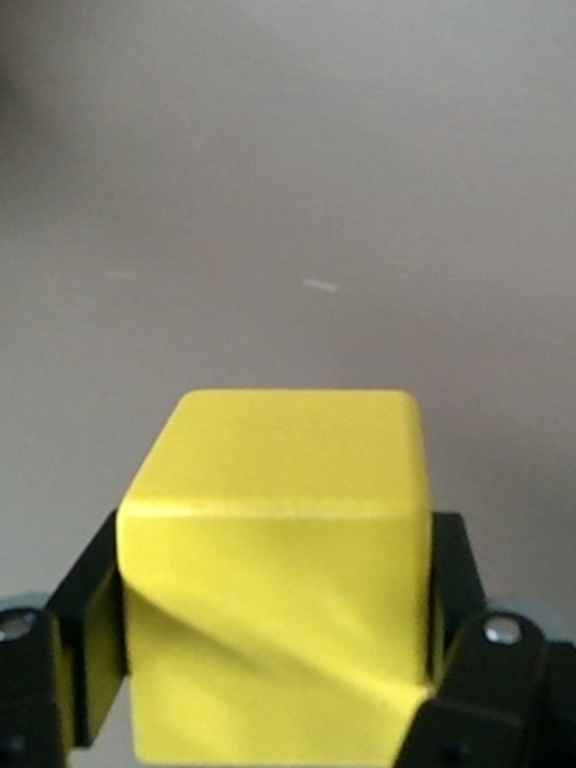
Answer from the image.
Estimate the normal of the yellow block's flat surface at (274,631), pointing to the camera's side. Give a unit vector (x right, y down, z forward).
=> [-0.13, 0.28, -0.95]
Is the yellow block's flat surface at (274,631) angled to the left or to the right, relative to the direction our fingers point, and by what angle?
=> 4° to the left
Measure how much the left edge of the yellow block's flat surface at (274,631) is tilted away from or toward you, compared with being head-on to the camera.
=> 9° away from me
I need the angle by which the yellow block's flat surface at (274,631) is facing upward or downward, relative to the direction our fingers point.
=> 1° downward
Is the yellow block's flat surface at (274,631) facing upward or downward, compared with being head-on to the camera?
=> Downward
